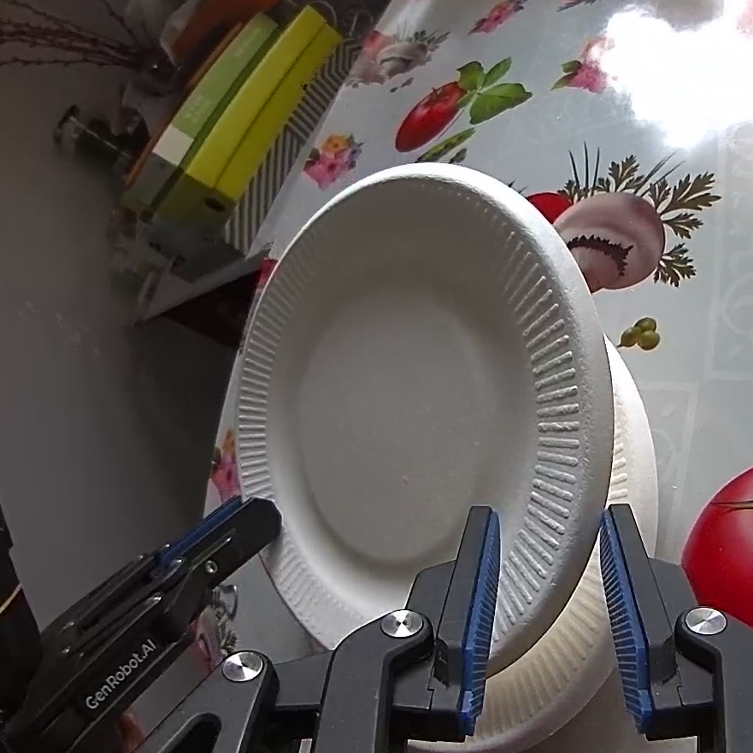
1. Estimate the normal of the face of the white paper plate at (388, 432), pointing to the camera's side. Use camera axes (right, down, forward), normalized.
[-0.72, -0.09, -0.69]
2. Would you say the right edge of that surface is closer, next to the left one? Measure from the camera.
Yes.
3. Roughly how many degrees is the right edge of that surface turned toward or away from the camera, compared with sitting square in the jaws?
Toward the camera by 29 deg.
